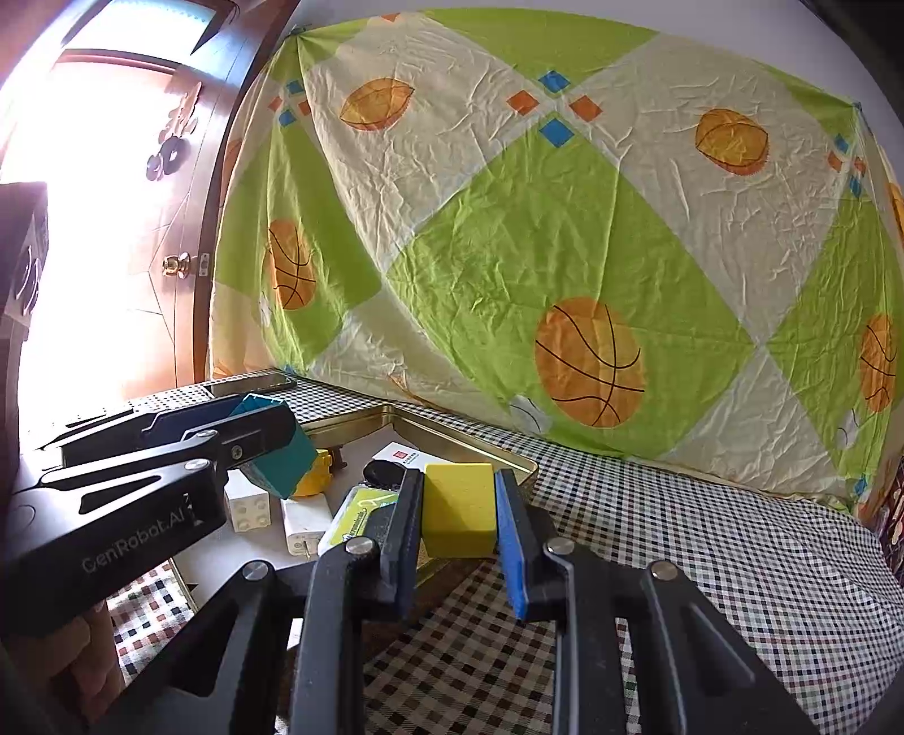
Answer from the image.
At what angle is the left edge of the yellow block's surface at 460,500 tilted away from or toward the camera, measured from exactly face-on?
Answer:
Toward the camera by 1 deg
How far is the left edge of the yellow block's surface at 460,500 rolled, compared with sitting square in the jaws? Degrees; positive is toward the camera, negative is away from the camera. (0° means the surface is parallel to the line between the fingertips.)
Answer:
0
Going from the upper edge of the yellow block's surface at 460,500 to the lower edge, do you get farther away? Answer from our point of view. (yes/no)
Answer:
No
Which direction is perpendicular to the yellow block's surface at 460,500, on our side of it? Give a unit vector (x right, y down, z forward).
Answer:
x=-0.01, y=-0.71, z=-0.70
